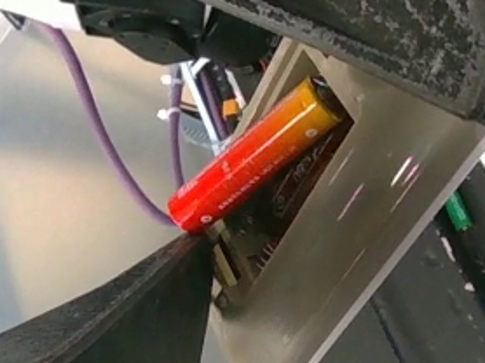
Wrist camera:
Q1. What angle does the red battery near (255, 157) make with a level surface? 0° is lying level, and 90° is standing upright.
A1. 6°.

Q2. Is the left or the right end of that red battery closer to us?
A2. Right.

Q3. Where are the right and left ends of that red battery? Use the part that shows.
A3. (329, 92) and (178, 223)

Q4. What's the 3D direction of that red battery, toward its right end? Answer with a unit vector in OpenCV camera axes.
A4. x=0.67, y=-0.59, z=-0.45

